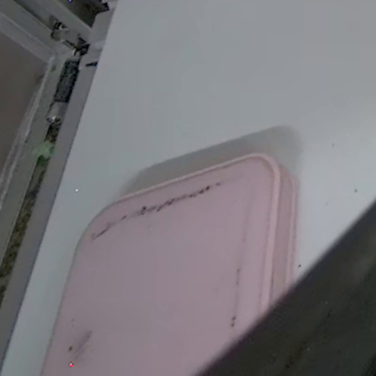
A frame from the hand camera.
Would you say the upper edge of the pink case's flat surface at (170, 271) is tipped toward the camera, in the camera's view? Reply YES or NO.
NO

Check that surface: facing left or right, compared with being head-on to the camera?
Left.

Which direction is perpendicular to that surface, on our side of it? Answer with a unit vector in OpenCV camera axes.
x=-0.46, y=-0.38, z=-0.81

